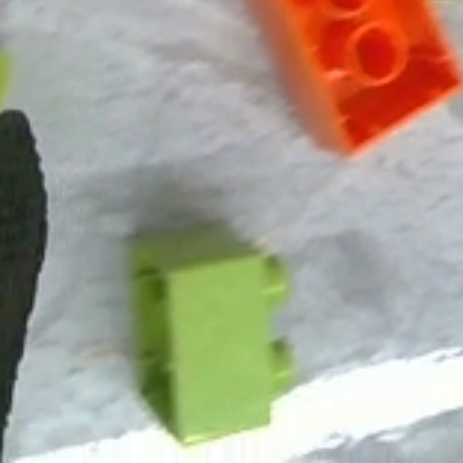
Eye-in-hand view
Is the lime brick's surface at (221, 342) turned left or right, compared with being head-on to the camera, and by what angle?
18° right

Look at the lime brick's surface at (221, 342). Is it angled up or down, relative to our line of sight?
down

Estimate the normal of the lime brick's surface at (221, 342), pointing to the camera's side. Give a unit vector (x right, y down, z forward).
(0.30, 0.19, -0.94)

